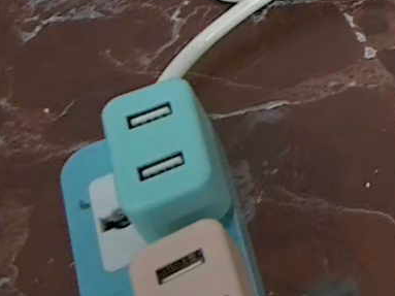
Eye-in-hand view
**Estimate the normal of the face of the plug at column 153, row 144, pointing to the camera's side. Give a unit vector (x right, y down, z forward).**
(-0.25, -0.37, -0.90)

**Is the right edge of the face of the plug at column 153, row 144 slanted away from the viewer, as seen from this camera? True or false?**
false

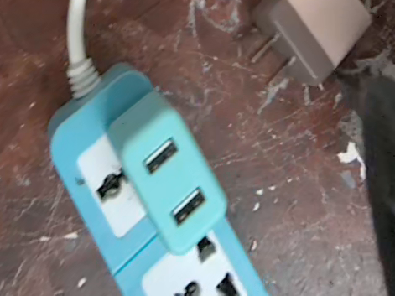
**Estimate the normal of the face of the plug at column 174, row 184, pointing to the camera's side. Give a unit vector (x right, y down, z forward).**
(0.25, 0.20, -0.95)

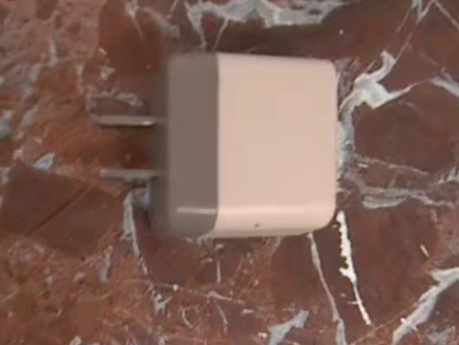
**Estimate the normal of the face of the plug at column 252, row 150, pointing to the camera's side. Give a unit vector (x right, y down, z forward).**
(0.31, -0.18, -0.93)

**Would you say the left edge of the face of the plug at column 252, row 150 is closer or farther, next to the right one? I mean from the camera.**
closer

